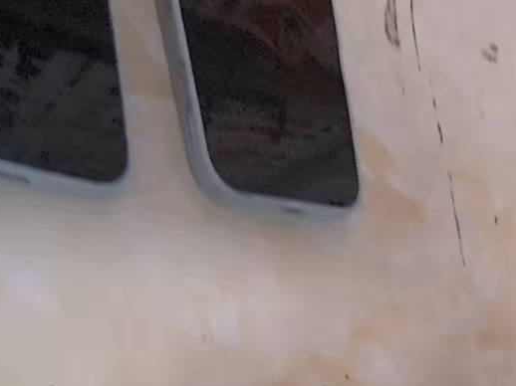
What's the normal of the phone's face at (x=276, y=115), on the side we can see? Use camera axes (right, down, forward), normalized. x=0.56, y=-0.31, z=-0.77
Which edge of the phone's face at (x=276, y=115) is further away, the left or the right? Right
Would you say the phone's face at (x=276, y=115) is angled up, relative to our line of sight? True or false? True
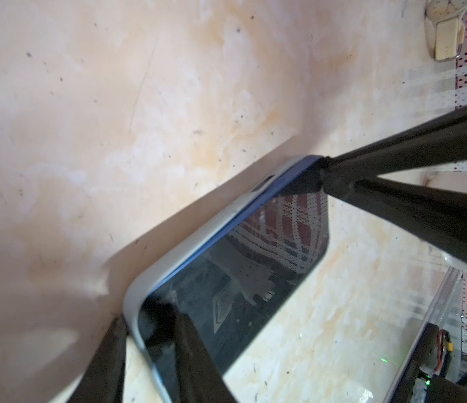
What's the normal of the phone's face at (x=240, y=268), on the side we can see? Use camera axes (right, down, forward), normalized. x=0.71, y=0.06, z=-0.70
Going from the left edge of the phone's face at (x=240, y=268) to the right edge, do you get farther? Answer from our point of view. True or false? True
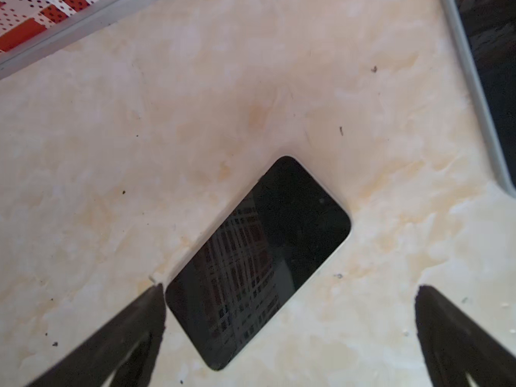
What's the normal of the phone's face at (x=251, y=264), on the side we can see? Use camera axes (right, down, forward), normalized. x=-0.36, y=0.04, z=-0.93
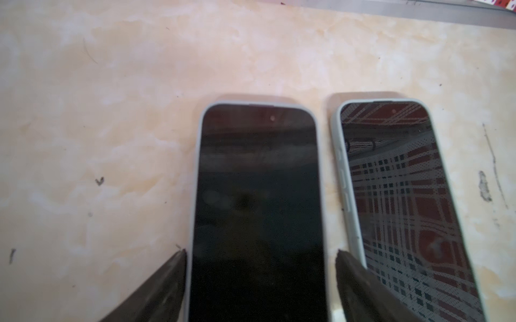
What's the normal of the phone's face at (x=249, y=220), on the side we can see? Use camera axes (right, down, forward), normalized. x=0.12, y=-0.19, z=-0.97
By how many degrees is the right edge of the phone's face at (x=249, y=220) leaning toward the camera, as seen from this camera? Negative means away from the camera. -5
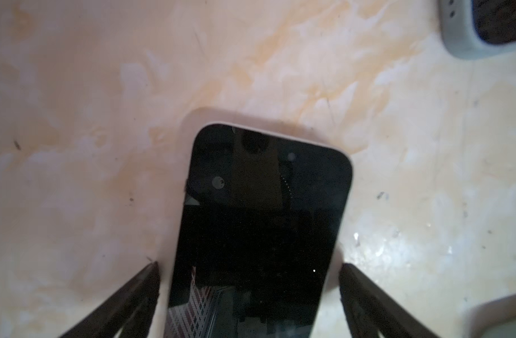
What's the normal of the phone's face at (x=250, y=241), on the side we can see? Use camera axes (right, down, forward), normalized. x=0.06, y=0.15, z=-0.99
